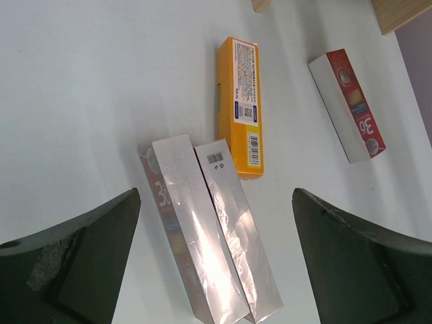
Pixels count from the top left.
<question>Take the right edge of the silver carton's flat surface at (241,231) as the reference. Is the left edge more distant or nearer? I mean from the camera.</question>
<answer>Nearer.</answer>
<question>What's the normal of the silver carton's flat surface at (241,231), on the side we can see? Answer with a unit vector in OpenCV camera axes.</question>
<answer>x=0.45, y=-0.22, z=-0.87</answer>
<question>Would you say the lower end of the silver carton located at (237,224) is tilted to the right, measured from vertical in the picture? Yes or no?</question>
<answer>Yes.</answer>
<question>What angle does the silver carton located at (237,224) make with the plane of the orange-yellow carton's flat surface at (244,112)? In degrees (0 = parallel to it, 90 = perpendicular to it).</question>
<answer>0°.</answer>
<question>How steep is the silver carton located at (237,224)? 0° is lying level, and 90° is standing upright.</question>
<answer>1°.</answer>
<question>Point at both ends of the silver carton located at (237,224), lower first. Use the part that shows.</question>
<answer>(270,318) and (209,143)</answer>
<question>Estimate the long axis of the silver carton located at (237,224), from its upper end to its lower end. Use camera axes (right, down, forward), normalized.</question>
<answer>x=0.33, y=0.94, z=-0.06</answer>
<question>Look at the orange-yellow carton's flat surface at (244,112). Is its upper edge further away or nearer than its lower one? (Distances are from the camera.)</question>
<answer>Further away.</answer>
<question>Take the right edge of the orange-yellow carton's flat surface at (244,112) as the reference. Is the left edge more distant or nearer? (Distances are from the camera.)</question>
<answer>Nearer.</answer>
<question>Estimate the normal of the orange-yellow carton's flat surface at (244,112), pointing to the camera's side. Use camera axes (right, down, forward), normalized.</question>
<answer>x=0.43, y=-0.20, z=-0.88</answer>
